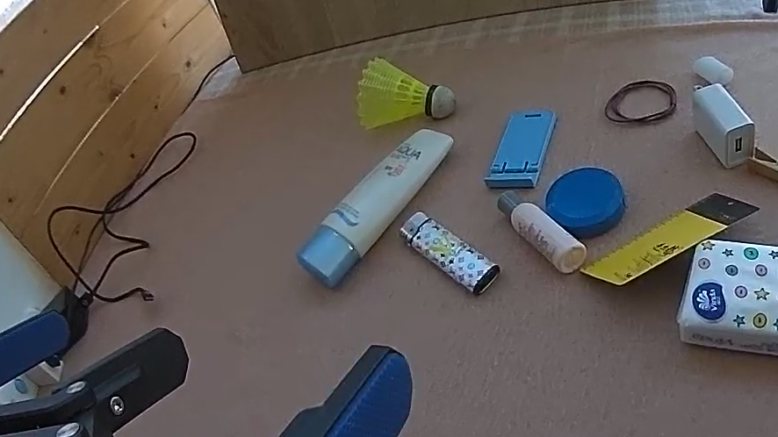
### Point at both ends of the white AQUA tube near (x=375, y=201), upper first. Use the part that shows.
(x=443, y=129) and (x=312, y=276)

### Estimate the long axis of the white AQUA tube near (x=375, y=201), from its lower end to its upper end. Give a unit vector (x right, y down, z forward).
(0.63, -0.71, 0.31)

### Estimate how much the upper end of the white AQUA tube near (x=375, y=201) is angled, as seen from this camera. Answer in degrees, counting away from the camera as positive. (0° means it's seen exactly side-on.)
19

